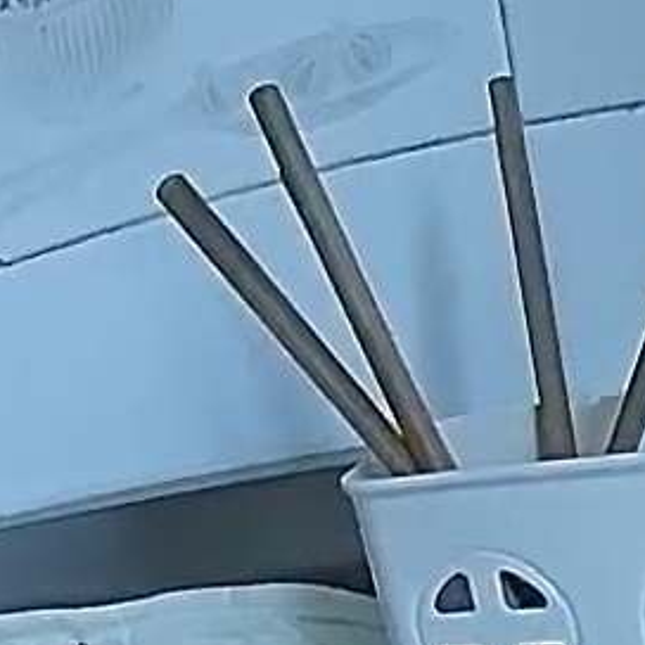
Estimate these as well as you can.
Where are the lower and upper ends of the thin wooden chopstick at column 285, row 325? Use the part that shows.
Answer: column 408, row 472 and column 164, row 179
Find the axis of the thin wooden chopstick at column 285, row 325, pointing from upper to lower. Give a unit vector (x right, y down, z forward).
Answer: (0.62, 0.75, 0.24)
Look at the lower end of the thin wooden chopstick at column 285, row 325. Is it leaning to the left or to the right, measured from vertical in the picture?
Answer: To the right
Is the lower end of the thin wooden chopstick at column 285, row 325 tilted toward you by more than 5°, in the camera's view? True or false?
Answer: False
